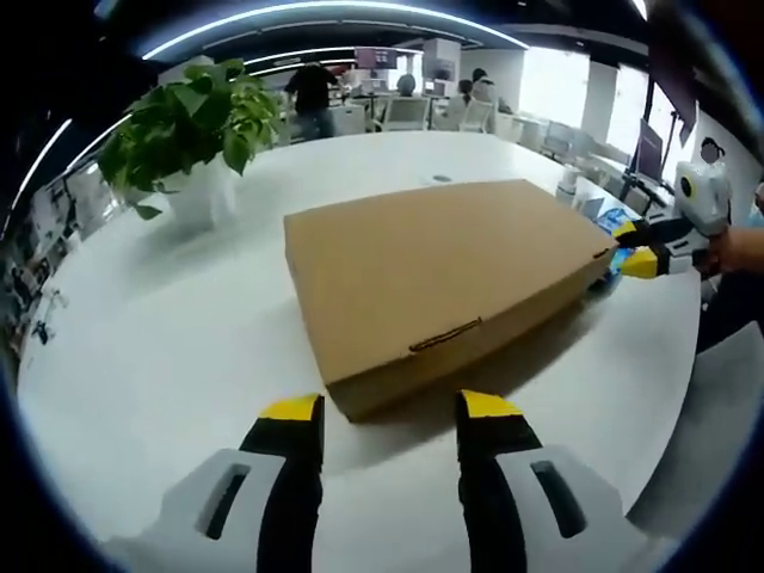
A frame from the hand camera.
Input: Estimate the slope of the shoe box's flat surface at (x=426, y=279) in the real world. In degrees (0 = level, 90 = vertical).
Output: 1°
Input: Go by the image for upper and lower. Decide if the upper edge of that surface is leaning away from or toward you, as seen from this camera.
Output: Away
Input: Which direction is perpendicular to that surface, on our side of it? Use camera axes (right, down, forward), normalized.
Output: [-0.02, -0.70, -0.71]
